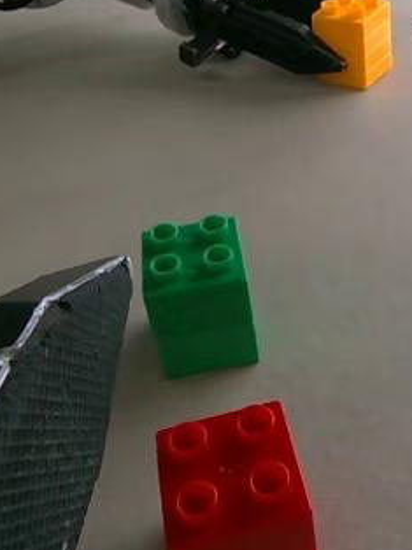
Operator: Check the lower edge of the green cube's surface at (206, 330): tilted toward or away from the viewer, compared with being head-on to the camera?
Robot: Away from the viewer.
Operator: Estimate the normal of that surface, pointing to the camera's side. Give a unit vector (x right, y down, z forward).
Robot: [0.03, 0.62, -0.78]
